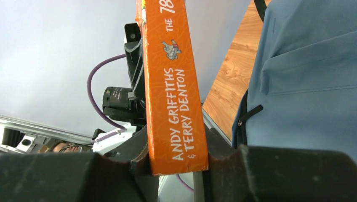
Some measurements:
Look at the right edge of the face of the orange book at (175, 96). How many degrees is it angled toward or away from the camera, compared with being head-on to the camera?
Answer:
away from the camera by 10 degrees
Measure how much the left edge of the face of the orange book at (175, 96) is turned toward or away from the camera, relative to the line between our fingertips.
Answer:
toward the camera by 10 degrees
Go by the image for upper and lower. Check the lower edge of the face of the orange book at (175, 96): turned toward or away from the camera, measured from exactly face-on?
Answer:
toward the camera
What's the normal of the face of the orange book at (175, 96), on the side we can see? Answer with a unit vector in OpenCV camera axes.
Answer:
(0.17, -0.31, -0.93)
